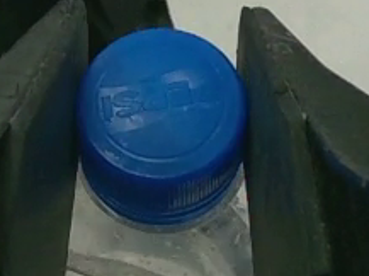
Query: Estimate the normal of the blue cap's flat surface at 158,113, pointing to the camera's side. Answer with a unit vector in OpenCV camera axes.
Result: x=-0.09, y=-0.36, z=-0.93
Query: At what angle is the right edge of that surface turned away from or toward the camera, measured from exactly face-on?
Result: Toward by 8 deg.
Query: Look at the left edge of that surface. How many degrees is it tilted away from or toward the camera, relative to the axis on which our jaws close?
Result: Away by 6 deg.
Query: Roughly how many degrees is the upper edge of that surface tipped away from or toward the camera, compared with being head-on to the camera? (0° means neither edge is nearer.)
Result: Away by 23 deg.
